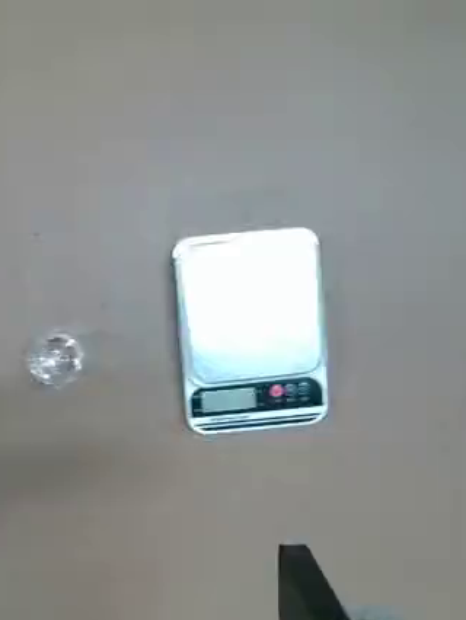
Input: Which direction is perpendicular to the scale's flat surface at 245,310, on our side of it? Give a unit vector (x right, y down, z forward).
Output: (0.17, 0.06, -0.98)
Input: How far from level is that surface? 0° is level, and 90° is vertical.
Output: 2 degrees.
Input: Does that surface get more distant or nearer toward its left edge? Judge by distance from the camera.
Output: Nearer.
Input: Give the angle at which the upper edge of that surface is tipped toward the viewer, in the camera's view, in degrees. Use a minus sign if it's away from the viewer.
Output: 3
